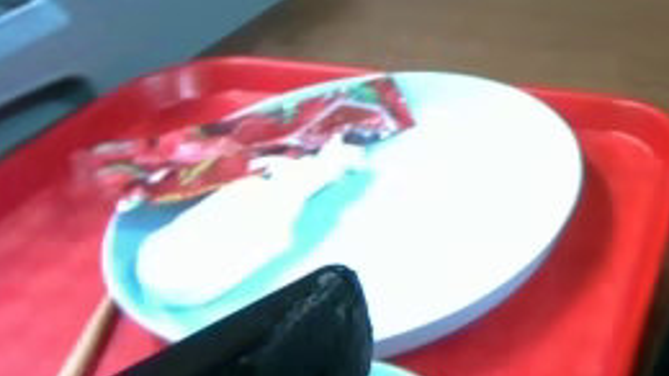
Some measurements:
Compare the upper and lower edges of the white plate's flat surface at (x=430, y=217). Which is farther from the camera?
the upper edge

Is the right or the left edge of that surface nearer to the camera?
the right edge

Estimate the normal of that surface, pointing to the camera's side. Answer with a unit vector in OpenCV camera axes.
x=-0.20, y=-0.80, z=-0.57

